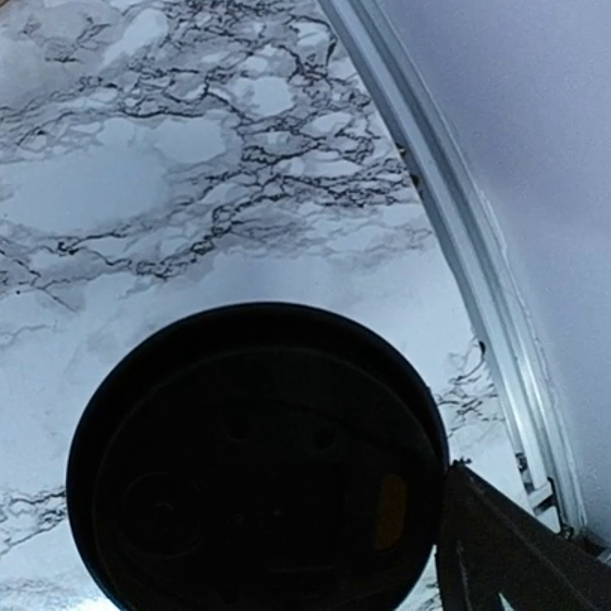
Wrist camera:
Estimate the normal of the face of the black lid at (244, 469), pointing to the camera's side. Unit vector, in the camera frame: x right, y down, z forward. [0.06, -0.10, -0.99]
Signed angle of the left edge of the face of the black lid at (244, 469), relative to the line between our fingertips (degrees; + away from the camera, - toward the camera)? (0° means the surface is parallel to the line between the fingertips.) 7
